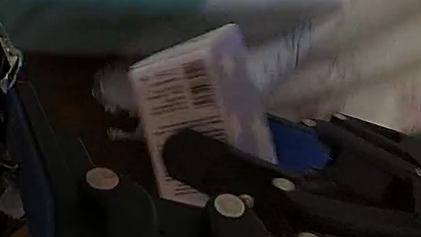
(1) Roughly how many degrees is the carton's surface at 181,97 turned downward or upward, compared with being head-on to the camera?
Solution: 14 degrees down.
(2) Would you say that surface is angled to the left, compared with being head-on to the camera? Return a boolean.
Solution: True
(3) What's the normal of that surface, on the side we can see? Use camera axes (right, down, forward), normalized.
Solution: (-0.32, 0.26, -0.91)
